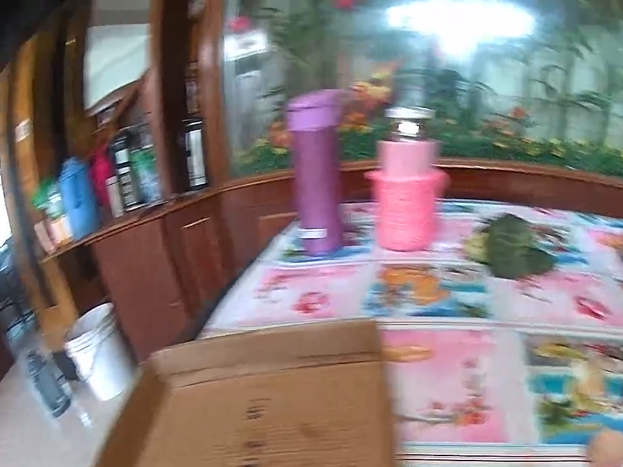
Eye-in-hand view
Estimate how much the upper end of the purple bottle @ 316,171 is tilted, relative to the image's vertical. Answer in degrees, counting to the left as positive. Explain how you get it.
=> Ends: upper 315,90; lower 322,254
Result: 2
